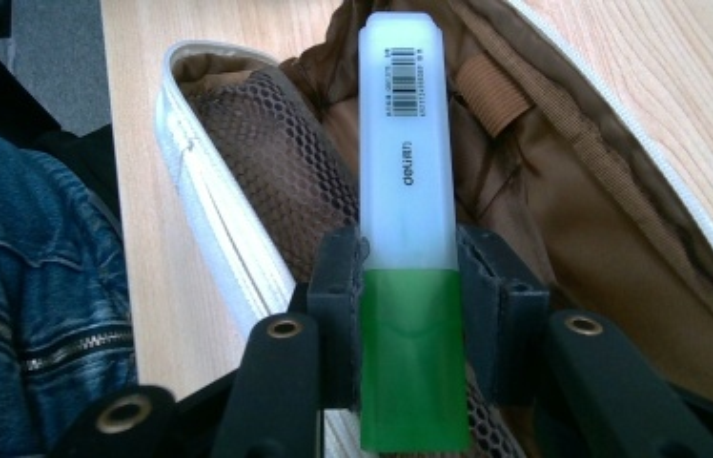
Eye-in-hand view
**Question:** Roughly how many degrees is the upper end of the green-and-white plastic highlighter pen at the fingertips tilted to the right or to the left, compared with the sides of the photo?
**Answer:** left by 3°

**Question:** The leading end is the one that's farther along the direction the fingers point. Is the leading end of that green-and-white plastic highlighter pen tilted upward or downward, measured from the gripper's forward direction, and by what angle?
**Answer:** up by 55°

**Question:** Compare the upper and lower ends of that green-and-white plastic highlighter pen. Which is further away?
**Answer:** upper

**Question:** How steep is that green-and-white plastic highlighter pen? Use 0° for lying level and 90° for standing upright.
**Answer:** 0°

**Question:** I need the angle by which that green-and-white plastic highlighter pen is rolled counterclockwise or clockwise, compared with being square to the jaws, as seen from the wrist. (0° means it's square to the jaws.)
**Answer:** CCW by 2°

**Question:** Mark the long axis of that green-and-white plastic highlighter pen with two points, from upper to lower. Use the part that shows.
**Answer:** [394, 12] and [417, 451]

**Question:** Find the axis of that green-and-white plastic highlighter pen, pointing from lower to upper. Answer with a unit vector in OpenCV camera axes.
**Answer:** [-0.02, -0.96, 0.29]

